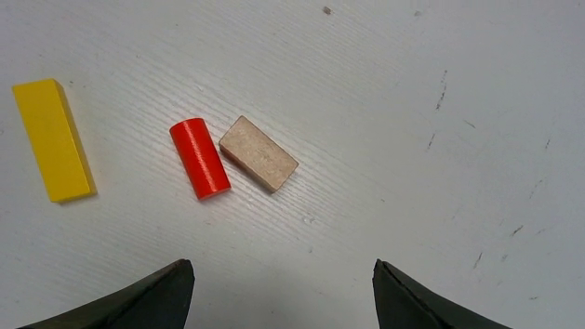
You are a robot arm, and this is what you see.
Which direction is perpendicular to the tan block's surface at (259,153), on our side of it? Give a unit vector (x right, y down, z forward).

(0.16, -0.14, -0.98)

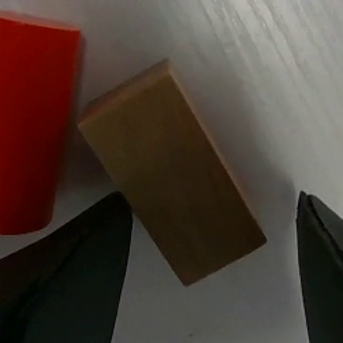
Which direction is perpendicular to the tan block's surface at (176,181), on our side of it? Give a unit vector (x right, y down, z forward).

(0.03, 0.33, -0.94)

